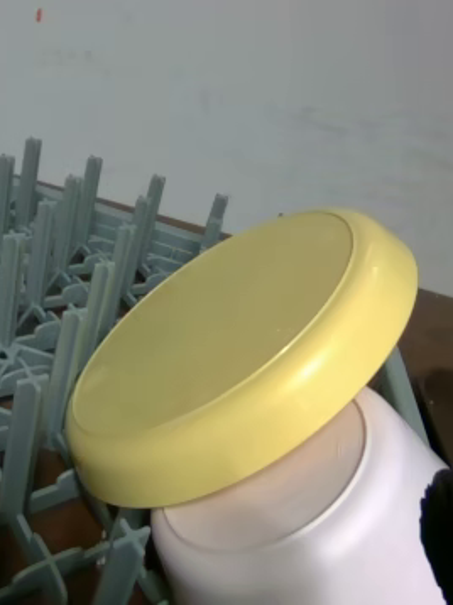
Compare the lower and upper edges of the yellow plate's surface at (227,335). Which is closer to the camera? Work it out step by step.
Normal (right, down, forward): [-0.54, -0.74, -0.39]
Result: Lower
